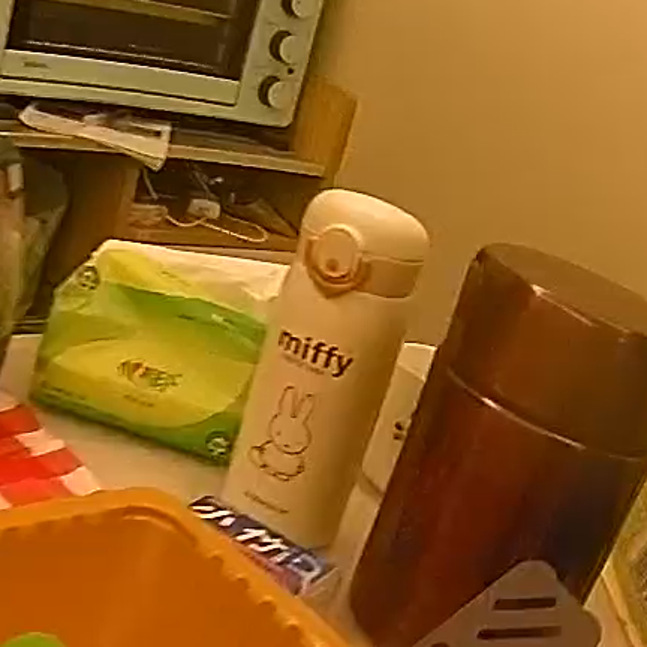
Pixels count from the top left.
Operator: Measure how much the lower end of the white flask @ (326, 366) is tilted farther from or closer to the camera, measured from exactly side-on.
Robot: farther from the camera by 19°
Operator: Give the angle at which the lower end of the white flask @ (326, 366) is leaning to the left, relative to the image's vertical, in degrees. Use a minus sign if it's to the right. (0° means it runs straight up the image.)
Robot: 18
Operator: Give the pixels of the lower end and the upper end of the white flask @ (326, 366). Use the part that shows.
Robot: (271, 533) and (379, 200)
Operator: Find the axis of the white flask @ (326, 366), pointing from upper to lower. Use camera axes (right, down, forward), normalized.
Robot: (-0.30, 0.91, 0.29)
